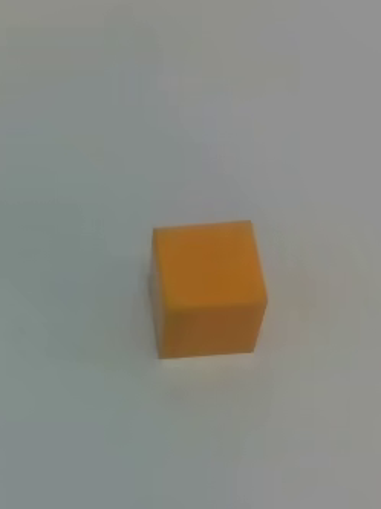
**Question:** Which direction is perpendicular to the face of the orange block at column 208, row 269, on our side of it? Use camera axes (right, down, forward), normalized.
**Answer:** (0.07, -0.58, -0.81)

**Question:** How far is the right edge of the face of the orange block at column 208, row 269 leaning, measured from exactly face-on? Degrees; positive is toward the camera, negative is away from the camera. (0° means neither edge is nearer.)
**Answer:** -6

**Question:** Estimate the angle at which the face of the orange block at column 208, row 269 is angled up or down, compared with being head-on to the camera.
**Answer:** 35 deg up

